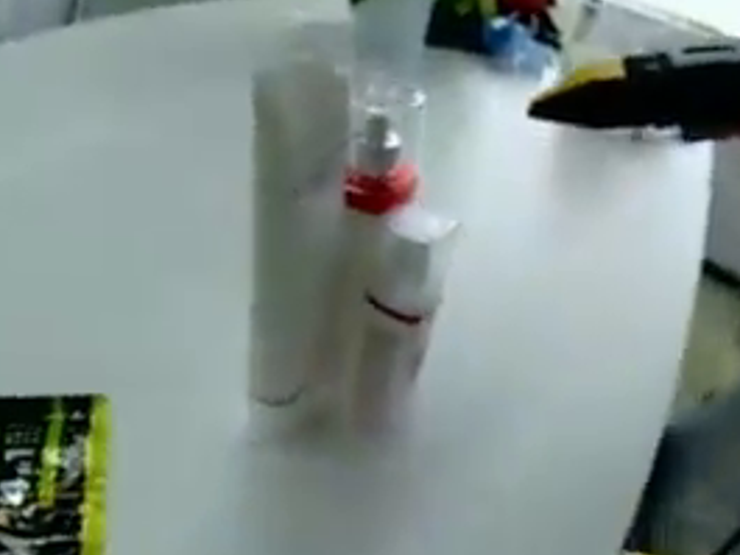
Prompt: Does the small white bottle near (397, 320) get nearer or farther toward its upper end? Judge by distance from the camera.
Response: Nearer.

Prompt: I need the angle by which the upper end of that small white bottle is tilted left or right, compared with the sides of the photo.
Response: Right by 14 degrees.

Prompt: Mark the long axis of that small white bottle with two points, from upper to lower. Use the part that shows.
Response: (423, 208) and (367, 431)

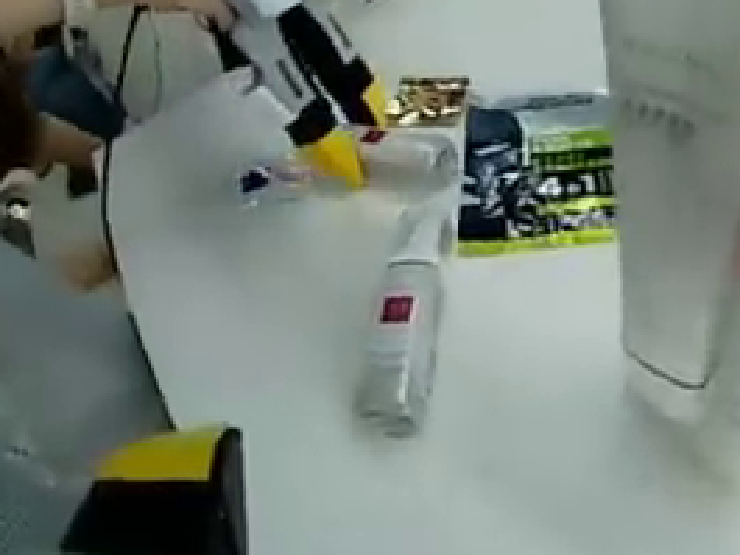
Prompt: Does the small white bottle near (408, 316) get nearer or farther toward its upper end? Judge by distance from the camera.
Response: Farther.

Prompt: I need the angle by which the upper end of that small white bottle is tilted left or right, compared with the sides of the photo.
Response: Right by 11 degrees.

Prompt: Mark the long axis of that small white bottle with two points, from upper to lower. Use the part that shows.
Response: (432, 199) and (386, 433)

